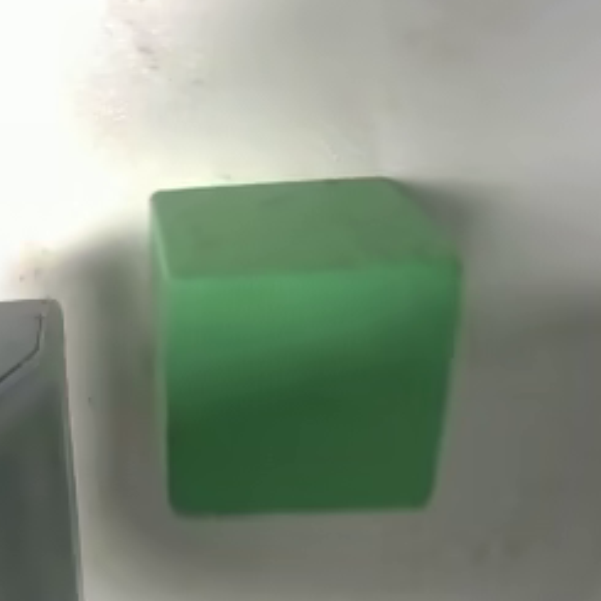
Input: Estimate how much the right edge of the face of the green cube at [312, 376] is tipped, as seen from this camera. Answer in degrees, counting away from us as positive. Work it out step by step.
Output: Normal (right, down, forward): x=0.21, y=0.32, z=-0.92
Result: 14
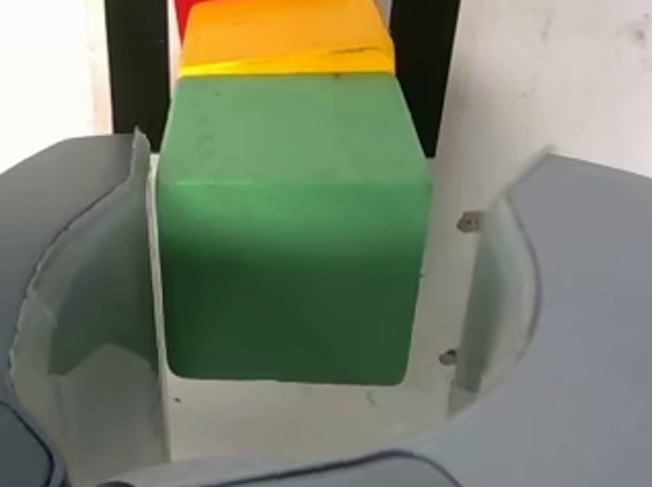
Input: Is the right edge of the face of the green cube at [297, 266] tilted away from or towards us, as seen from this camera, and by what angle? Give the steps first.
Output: Normal (right, down, forward): x=0.08, y=0.41, z=-0.91
Result: 3 degrees away from us
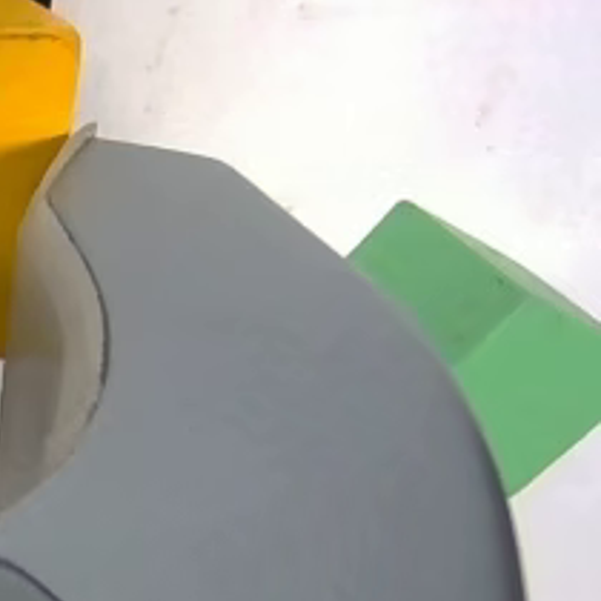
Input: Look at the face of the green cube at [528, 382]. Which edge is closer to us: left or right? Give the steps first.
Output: Normal (right, down, forward): x=0.43, y=0.54, z=-0.73
Result: The left edge
